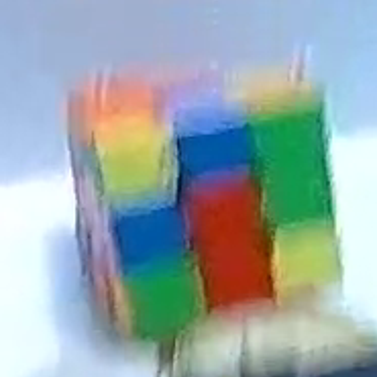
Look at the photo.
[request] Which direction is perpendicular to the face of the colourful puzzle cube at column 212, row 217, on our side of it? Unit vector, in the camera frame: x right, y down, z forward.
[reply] (0.22, 0.19, -0.96)
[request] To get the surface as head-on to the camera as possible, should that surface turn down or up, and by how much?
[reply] Turn it up by 13°
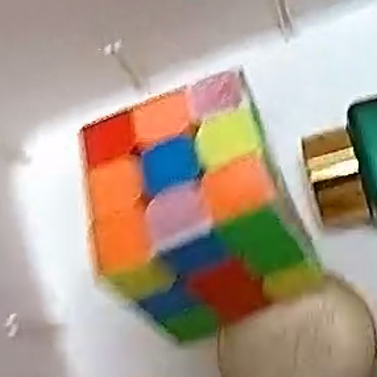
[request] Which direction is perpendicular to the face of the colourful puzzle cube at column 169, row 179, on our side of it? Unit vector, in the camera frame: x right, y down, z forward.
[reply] (-0.36, -0.51, -0.78)
